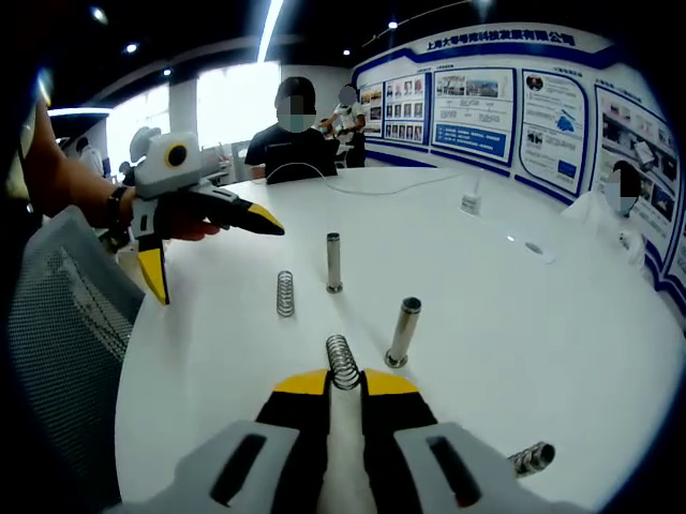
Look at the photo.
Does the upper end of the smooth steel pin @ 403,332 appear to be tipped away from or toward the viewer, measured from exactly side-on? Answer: toward
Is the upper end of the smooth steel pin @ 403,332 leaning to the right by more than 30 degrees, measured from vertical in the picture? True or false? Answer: false
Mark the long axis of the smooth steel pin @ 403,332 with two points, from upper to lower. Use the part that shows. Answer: 413,297 and 392,368
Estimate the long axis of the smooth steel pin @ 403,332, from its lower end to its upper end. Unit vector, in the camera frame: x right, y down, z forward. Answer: [0.00, -0.84, -0.54]
